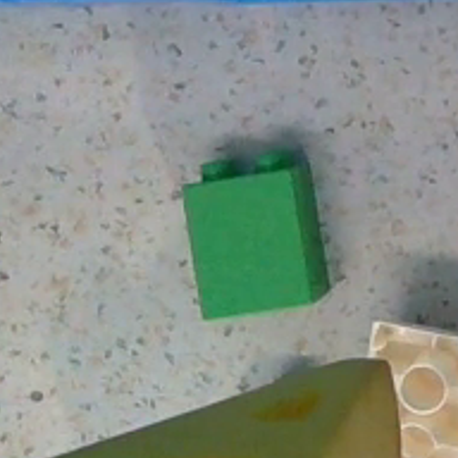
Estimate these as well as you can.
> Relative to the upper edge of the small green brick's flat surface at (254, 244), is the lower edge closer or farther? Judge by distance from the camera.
Farther
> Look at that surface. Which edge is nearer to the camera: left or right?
Right
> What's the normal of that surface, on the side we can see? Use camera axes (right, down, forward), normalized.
[-0.40, 0.16, -0.90]
